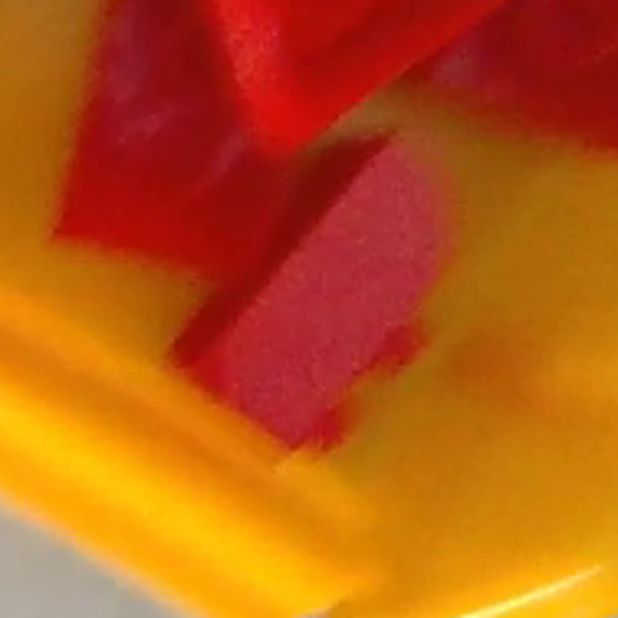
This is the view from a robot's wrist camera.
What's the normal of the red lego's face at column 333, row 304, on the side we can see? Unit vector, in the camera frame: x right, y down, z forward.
(0.29, 0.08, -0.95)
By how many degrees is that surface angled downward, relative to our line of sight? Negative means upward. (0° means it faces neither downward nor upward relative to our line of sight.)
5
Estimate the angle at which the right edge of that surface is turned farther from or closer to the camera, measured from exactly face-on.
farther from the camera by 18 degrees
